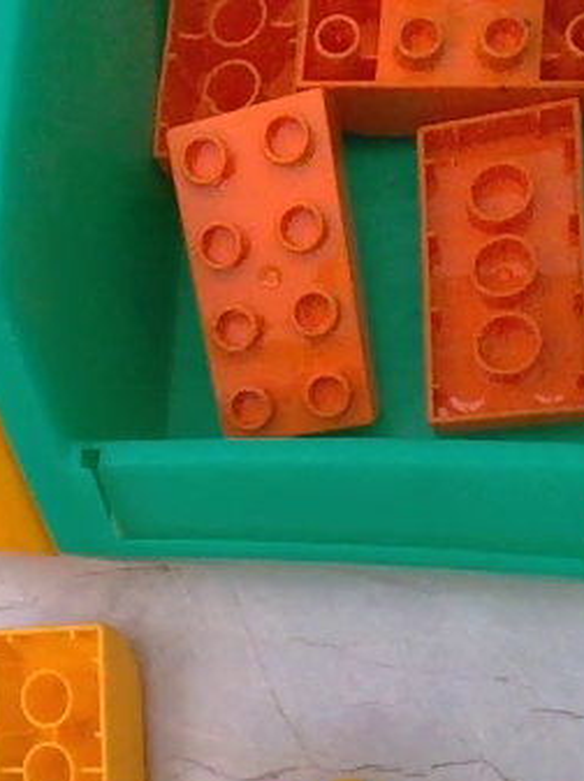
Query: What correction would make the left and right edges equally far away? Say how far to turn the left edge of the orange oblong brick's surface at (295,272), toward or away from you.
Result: Turn it toward me by 9°.
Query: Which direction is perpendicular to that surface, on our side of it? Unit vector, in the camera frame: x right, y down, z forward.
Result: (-0.15, 0.07, -0.99)
